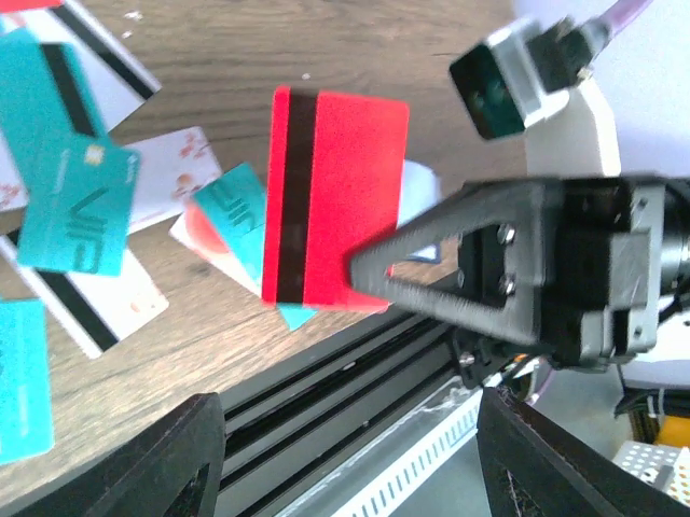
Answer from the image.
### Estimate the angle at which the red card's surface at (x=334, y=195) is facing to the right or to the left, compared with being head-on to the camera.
8 degrees right

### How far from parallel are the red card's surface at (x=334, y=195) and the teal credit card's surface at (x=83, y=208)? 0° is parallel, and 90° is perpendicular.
32 degrees

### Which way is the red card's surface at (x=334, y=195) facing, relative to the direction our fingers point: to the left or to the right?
right

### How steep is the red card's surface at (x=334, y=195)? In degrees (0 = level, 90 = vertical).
32 degrees

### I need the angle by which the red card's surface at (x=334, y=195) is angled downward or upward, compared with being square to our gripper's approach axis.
16 degrees up

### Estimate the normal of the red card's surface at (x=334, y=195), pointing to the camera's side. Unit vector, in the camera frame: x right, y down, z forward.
(0.16, 0.14, -0.98)

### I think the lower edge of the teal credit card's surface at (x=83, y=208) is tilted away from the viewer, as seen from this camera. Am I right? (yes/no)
no

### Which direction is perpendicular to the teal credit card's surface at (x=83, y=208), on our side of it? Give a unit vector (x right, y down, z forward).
(0.61, -0.11, -0.78)

